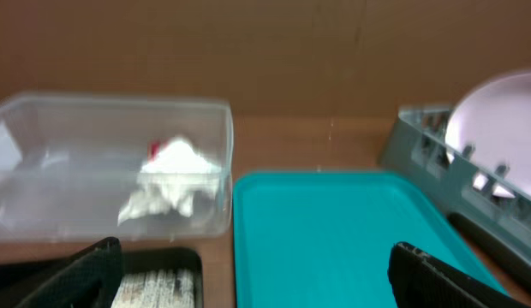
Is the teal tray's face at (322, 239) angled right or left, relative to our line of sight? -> Right.
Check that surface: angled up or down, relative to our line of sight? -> Up.
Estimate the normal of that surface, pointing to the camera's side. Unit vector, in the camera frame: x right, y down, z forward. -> (0.11, -0.82, -0.56)
